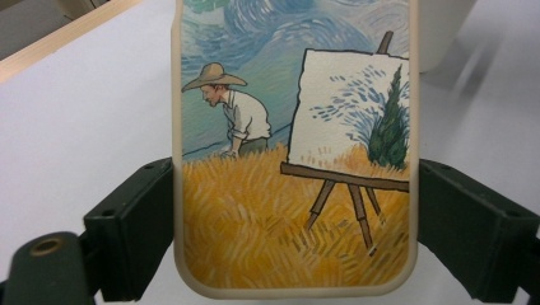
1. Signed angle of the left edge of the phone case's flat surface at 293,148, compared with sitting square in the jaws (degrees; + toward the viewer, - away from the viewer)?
-1
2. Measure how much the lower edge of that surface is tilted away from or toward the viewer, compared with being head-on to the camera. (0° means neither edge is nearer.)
0°
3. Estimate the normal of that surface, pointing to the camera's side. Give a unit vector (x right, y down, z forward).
x=-0.01, y=0.01, z=-1.00
